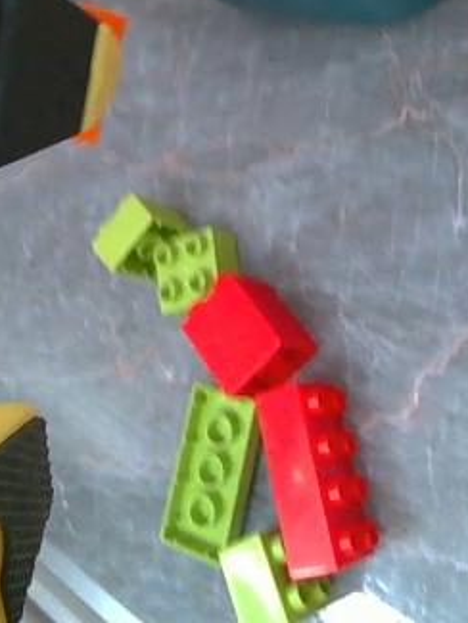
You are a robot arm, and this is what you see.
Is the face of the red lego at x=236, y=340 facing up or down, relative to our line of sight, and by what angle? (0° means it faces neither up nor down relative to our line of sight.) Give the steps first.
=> Normal (right, down, forward): [-0.54, -0.12, -0.83]
Result: 6° up
